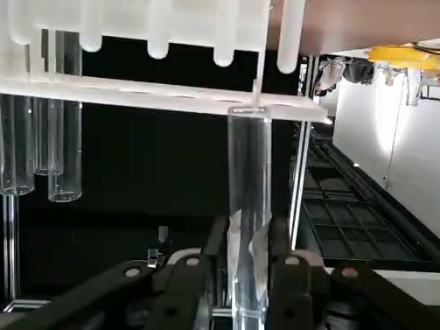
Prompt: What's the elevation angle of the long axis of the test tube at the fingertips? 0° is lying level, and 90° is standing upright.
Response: 85 degrees.

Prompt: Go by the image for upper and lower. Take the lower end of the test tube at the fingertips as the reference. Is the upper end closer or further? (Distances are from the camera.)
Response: Closer.

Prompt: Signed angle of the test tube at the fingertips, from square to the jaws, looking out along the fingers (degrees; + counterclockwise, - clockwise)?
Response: -2

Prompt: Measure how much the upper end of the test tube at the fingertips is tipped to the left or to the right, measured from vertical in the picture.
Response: Right by 1 degree.

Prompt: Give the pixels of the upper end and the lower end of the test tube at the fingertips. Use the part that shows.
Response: <251, 106> and <246, 329>

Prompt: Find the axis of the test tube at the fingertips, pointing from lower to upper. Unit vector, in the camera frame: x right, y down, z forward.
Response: x=0.01, y=-0.98, z=-0.21

